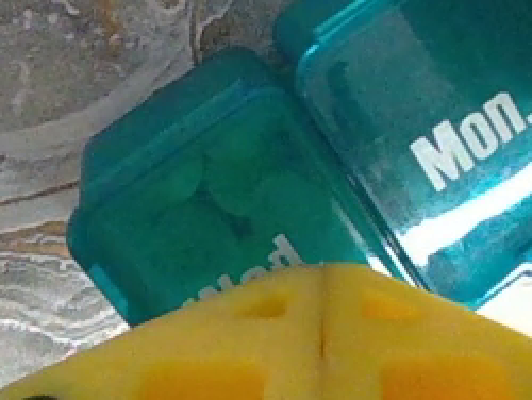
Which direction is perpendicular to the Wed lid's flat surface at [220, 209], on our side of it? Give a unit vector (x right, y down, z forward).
(0.15, 0.39, -0.91)
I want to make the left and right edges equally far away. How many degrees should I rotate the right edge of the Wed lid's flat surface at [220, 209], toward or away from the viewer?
turn it toward the viewer by 6 deg
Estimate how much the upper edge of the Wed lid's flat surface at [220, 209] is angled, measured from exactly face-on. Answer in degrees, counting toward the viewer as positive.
24
